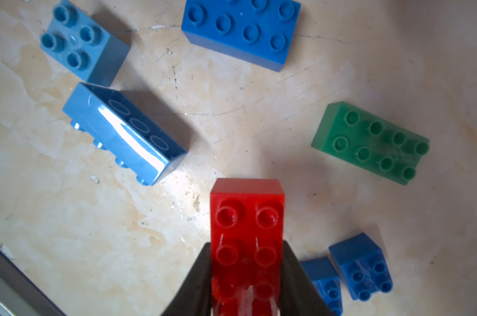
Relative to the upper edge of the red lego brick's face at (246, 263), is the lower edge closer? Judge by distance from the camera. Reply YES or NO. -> NO
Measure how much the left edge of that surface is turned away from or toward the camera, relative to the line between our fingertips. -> 0 deg
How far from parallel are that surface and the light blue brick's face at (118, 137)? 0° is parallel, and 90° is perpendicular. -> 5 deg
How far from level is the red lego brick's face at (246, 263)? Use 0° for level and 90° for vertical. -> 5 deg
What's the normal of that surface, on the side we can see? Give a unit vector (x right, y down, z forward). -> [-0.04, 0.09, -1.00]
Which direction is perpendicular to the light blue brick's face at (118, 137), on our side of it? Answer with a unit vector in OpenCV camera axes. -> [-0.02, 0.17, -0.99]
